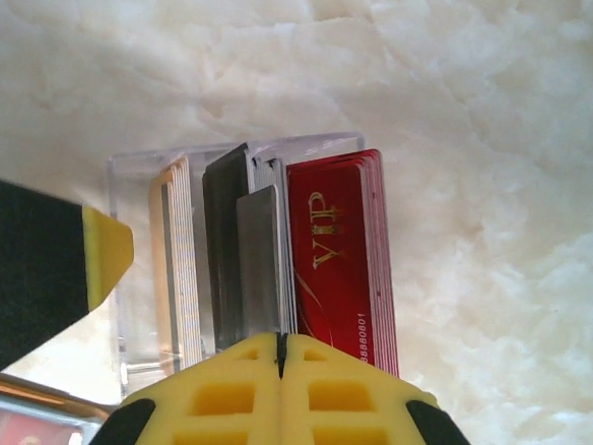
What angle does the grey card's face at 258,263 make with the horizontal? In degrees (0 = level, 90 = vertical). 52 deg
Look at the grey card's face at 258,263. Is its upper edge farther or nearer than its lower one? nearer
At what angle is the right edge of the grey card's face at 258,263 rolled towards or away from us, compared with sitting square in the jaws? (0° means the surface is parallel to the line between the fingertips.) towards us by 48 deg
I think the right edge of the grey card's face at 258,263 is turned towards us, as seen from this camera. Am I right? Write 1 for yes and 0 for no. 1
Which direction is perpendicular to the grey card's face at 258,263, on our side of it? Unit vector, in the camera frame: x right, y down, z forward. (-0.71, 0.08, -0.70)
